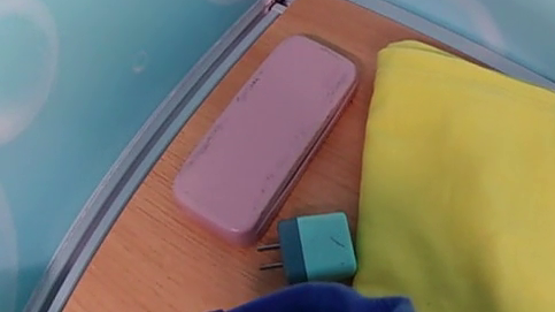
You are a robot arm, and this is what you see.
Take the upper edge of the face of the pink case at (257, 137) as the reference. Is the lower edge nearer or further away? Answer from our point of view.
Nearer.
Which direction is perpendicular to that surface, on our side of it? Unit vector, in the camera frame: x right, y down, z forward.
x=-0.05, y=-0.48, z=-0.88
